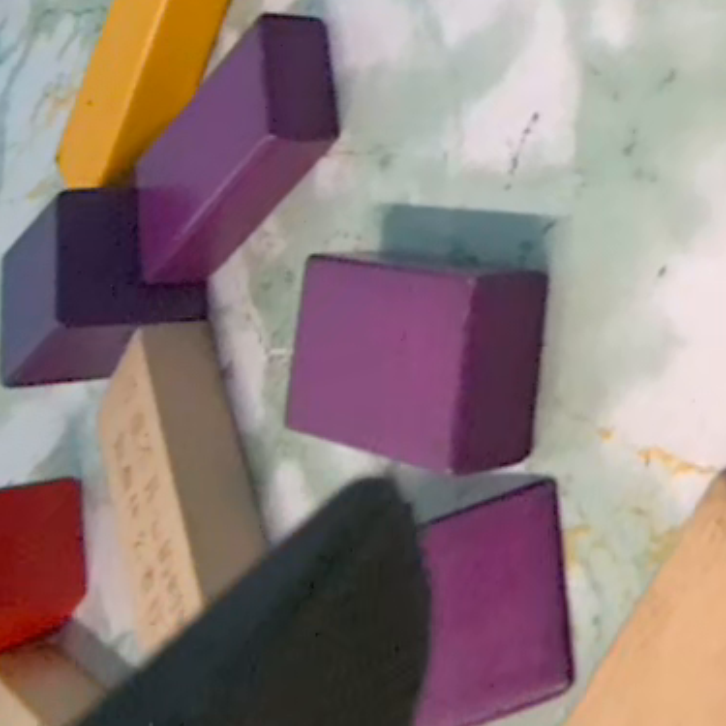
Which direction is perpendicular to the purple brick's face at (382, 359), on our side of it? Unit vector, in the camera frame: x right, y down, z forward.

[-0.87, 0.03, -0.49]

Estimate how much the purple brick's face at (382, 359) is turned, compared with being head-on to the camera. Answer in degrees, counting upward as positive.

-4

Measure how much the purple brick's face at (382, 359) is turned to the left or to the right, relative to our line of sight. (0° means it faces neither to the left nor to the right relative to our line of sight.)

to the left by 60°

